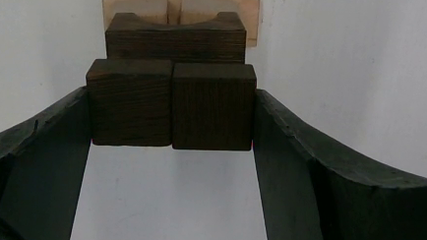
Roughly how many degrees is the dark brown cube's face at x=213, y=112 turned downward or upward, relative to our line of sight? Down by 26 deg.
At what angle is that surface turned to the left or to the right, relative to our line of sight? Right by 3 deg.
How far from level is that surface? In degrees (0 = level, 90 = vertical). 5 deg.
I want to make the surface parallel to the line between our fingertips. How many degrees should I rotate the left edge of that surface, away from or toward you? 0 deg.
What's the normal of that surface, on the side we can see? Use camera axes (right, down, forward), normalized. [0.05, 0.45, -0.89]
